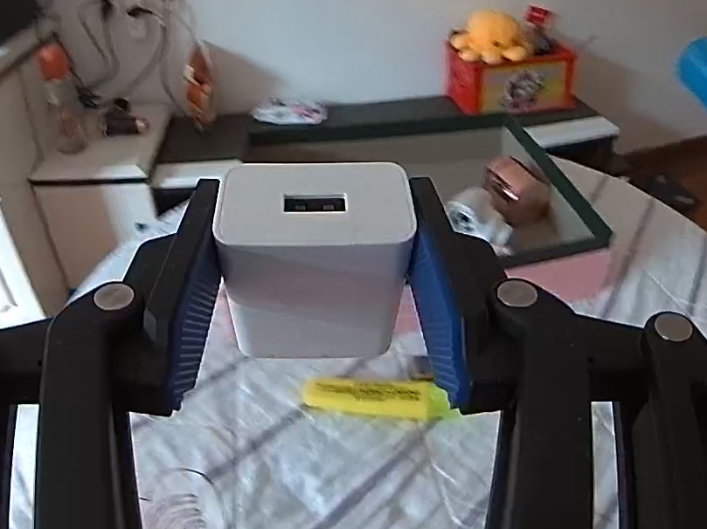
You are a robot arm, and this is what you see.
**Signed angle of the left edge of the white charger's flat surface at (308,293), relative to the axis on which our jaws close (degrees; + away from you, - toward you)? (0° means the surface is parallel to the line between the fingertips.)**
1

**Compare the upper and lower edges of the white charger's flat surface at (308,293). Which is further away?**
lower

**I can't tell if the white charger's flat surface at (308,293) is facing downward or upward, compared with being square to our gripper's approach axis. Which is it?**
down

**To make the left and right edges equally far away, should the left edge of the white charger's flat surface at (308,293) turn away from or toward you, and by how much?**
0 degrees

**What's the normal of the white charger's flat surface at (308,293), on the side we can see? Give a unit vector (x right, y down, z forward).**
x=0.06, y=0.73, z=-0.68

